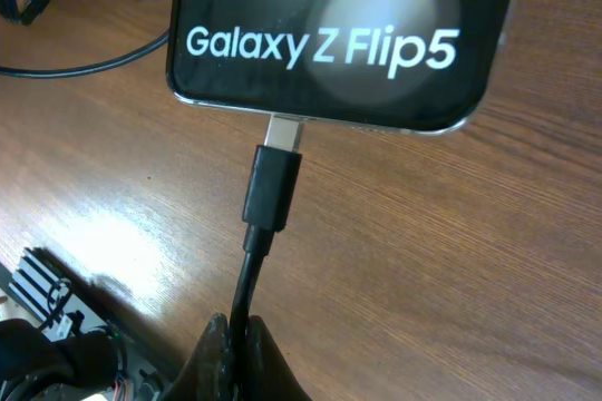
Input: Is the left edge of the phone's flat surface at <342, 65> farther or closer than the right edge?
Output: farther
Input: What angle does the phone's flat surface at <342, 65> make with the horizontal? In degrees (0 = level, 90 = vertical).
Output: 13°
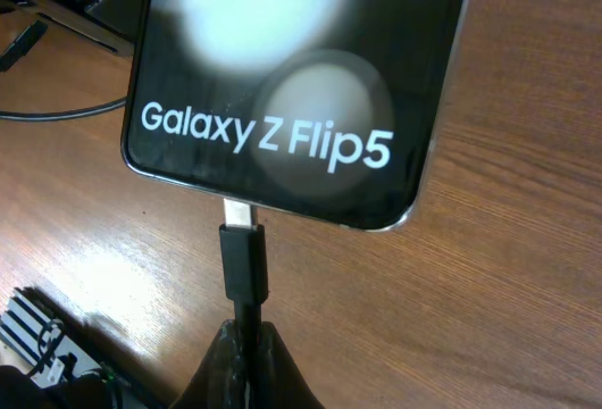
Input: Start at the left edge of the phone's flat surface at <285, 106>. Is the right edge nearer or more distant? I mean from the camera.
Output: nearer
